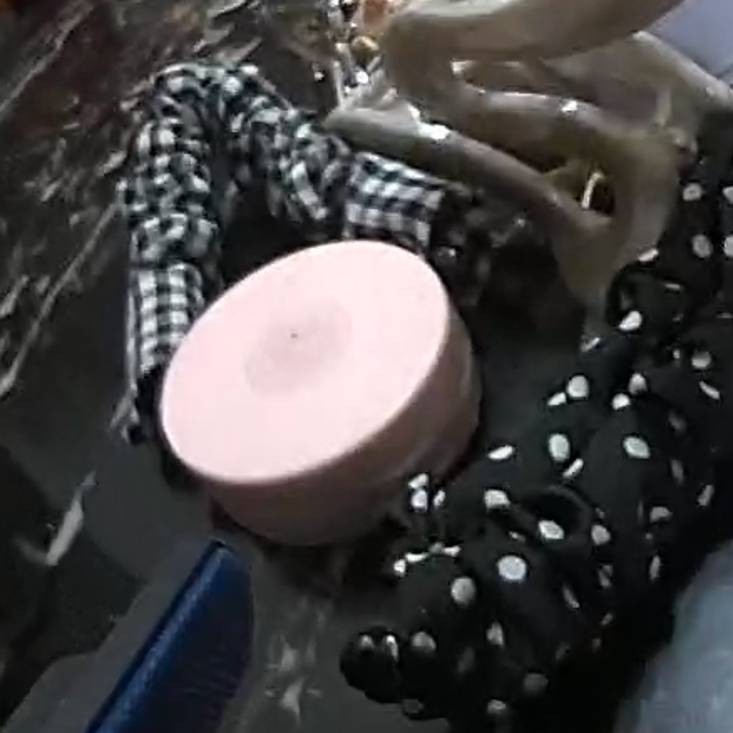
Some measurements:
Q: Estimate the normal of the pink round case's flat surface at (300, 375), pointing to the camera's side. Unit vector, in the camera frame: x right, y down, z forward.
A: x=-0.38, y=-0.64, z=-0.67
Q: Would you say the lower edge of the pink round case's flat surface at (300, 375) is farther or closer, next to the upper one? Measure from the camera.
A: closer
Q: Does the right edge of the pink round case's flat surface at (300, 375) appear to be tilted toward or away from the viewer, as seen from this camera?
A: toward
